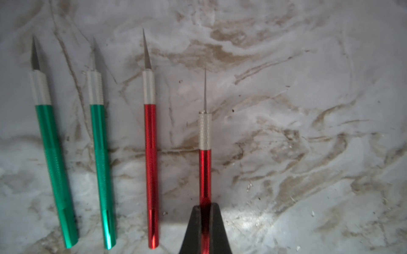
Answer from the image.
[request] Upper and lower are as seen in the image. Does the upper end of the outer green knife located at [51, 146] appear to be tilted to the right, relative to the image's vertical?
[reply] No
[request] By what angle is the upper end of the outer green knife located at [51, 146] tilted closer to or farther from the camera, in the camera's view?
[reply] Closer to the camera by 3 degrees
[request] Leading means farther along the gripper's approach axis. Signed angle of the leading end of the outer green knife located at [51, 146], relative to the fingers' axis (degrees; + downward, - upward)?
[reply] -68
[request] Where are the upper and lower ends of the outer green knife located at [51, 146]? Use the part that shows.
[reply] [28, 36] and [73, 246]
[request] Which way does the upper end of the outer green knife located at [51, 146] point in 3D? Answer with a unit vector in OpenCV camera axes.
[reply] [-0.12, -0.99, -0.06]
